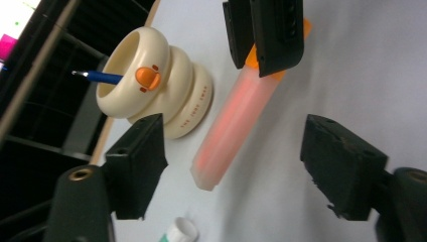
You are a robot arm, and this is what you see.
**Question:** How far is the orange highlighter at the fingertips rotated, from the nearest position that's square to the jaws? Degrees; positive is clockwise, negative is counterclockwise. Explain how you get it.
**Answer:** Ends: upper column 272, row 55; lower column 197, row 186
Axis, lower to upper (right, down, forward): x=0.48, y=-0.86, z=-0.19
Fingers: x=0.00, y=-0.30, z=0.95
Result: 29

